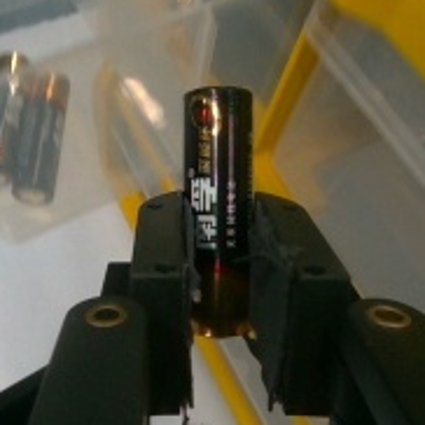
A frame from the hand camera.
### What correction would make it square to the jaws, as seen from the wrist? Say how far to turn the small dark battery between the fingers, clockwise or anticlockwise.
Turn it clockwise by 4 degrees

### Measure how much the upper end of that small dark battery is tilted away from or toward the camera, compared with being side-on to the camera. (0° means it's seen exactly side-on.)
Toward by 4 degrees

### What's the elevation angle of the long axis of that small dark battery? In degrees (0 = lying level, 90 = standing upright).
29 degrees

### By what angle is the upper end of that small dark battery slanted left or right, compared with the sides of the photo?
Left by 3 degrees

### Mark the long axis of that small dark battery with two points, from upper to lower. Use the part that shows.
213,87 and 225,335

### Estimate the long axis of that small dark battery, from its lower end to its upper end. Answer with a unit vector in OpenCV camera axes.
[-0.05, -1.00, -0.07]

